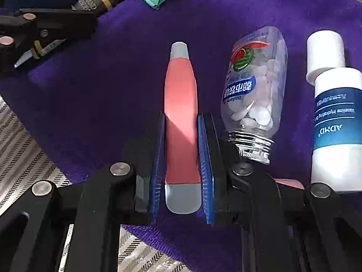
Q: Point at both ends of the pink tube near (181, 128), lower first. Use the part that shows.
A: (184, 214) and (178, 41)
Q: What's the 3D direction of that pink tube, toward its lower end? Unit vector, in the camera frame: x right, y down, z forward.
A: x=0.03, y=0.97, z=-0.23
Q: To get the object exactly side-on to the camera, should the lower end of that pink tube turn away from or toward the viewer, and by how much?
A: turn it away from the viewer by 17 degrees
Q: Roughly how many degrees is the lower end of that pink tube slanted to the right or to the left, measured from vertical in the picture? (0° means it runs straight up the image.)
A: right by 2 degrees
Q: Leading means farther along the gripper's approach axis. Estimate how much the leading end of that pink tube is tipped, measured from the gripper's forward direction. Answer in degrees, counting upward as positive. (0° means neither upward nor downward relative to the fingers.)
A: 44
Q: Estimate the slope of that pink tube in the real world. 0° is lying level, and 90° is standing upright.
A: 1 degree
